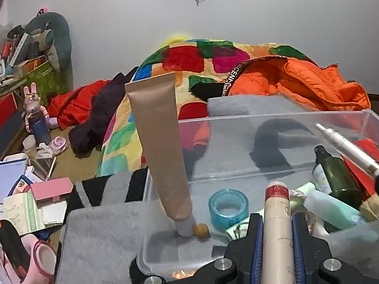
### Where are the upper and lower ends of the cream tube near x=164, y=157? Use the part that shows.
x=150, y=76 and x=188, y=236

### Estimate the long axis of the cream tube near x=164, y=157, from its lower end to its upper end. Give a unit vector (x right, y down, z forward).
x=-0.15, y=-0.87, z=-0.47

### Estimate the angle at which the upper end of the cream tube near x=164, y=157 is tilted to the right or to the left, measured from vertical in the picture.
14° to the left.

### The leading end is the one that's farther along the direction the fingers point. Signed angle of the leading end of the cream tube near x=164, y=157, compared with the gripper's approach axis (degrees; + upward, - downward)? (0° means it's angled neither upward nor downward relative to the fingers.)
-71

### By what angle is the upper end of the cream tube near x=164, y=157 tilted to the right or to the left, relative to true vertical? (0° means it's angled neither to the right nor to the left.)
1° to the left.

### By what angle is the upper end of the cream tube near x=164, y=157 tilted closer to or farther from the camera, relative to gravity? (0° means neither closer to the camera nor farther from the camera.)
5° farther from the camera.

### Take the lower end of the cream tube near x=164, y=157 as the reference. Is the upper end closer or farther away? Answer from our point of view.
Closer.

